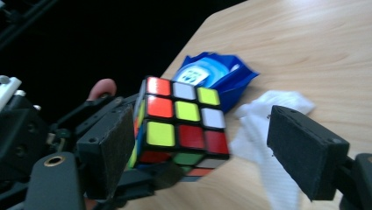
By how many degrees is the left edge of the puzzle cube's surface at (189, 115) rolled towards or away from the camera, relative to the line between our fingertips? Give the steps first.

Normal (right, down, forward): (0.29, -0.61, -0.74)
Line between the fingertips: (1.00, 0.01, 0.01)
Result: 16° towards

